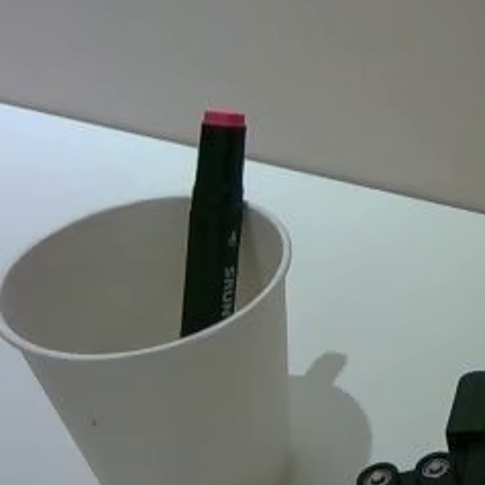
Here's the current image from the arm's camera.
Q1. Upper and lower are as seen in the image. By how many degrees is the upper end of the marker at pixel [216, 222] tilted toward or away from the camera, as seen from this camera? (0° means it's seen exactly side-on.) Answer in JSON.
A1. {"direction": "toward", "degrees": 6}

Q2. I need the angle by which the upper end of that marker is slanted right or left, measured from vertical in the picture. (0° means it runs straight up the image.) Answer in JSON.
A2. {"direction": "right", "degrees": 5}

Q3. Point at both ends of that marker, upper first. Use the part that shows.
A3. [226, 112] and [206, 335]

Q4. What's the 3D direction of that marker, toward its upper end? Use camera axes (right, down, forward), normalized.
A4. (0.06, -0.99, -0.12)

